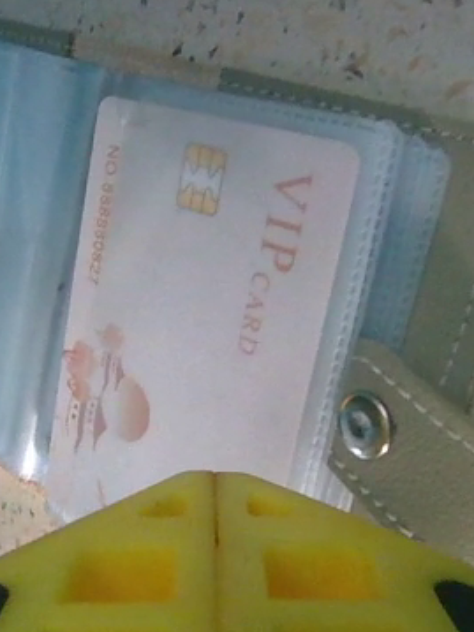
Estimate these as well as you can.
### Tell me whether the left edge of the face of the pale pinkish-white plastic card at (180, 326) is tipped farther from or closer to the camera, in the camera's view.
farther

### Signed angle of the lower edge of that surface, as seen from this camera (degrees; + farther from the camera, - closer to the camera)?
12

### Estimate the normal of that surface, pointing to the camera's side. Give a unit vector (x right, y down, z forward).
x=-0.52, y=0.15, z=-0.84

